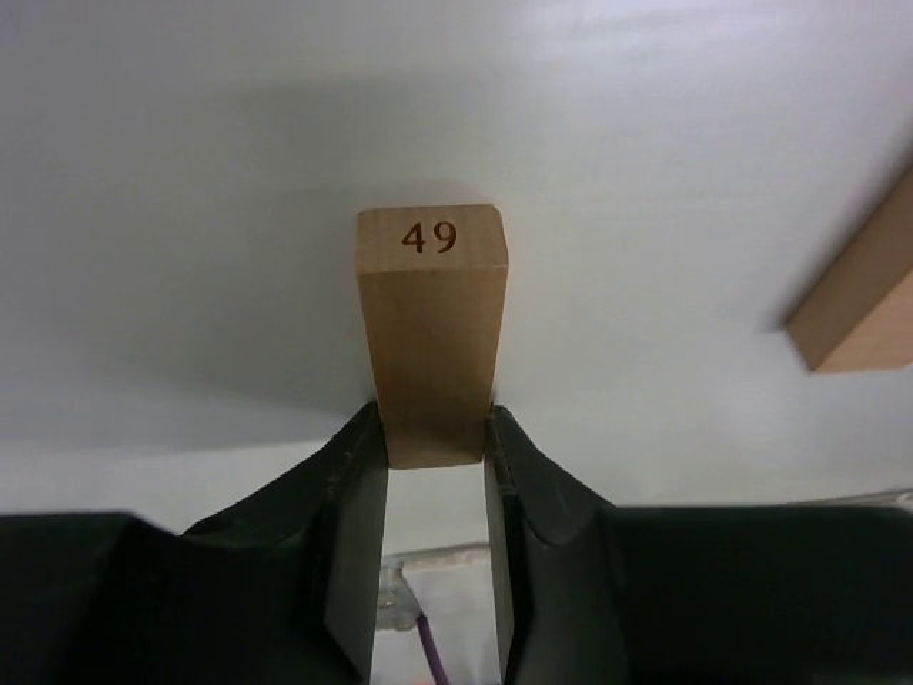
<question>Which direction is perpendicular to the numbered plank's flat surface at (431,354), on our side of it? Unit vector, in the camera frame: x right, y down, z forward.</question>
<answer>x=0.07, y=0.82, z=-0.57</answer>
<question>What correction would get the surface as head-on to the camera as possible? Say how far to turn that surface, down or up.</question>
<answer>turn it up by 56°</answer>
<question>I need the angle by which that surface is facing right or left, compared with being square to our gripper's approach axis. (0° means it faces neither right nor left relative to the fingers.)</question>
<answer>right by 4°</answer>
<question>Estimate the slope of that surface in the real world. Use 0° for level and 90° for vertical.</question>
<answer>3°</answer>
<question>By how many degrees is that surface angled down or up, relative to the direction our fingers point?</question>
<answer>down by 5°</answer>
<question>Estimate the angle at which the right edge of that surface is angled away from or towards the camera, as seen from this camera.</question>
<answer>away by 4°</answer>
